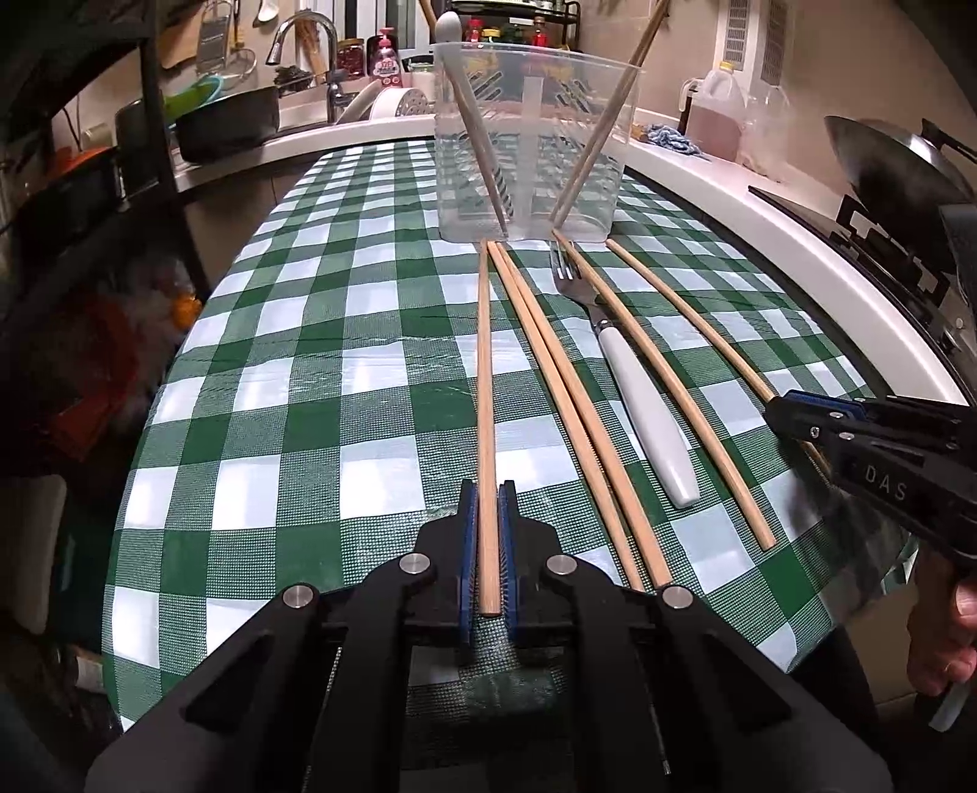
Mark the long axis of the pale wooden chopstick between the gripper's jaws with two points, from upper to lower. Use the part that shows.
[482, 241] and [490, 616]
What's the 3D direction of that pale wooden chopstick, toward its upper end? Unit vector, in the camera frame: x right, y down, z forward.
(-0.02, -0.72, 0.70)
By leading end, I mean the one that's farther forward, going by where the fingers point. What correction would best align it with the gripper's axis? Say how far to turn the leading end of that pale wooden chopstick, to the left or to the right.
Turn it 1° to the right.
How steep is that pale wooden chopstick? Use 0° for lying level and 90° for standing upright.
2°.
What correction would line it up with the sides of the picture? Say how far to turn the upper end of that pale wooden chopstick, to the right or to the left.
Turn it 1° to the right.
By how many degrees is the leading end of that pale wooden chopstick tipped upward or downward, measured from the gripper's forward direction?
31° upward.
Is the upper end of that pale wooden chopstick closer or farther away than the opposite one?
Farther away.
